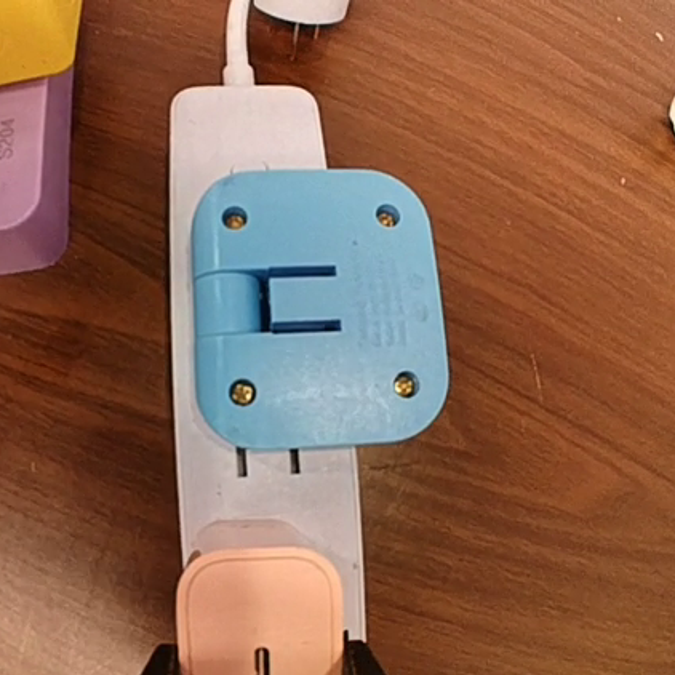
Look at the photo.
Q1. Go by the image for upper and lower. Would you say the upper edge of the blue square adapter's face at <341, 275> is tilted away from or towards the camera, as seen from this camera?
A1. Away from the camera

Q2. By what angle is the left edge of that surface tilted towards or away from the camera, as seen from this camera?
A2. Towards the camera by 10°

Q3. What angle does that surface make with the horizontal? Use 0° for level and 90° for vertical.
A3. 3°

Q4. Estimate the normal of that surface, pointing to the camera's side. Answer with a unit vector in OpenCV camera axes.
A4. (0.16, -0.21, -0.96)

